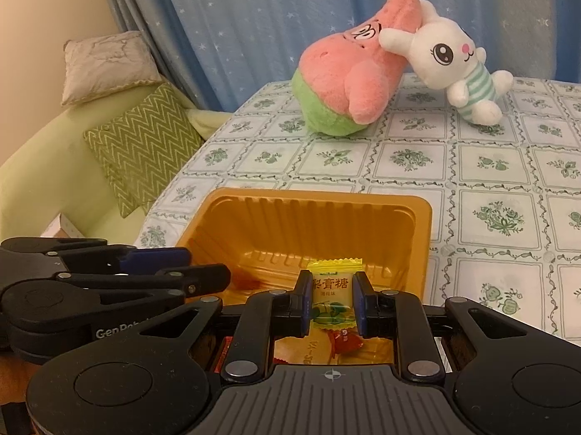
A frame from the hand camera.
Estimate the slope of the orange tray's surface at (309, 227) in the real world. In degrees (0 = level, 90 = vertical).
74 deg.
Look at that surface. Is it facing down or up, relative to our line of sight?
Down.
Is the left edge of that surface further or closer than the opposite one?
Further.
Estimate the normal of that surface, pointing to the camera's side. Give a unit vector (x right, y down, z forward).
(-0.42, 0.52, -0.74)
